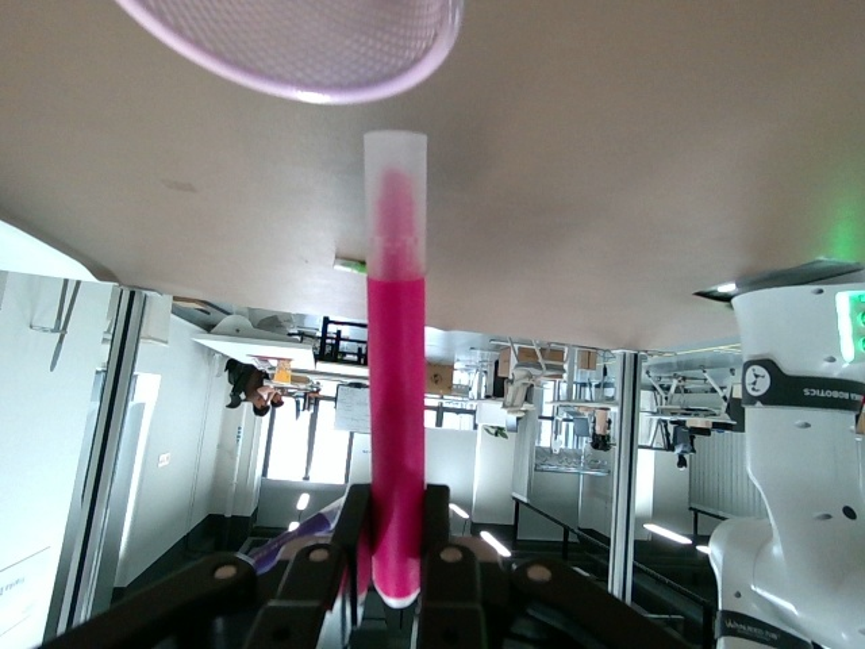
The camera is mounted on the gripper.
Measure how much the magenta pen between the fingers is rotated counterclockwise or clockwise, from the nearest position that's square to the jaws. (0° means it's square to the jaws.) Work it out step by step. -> Ends: lower 396,607; upper 397,131
Axis, upper to lower (right, down, forward): (-0.02, 0.98, 0.21)
Fingers: (0.00, -0.11, 0.99)
Result: clockwise by 2 deg
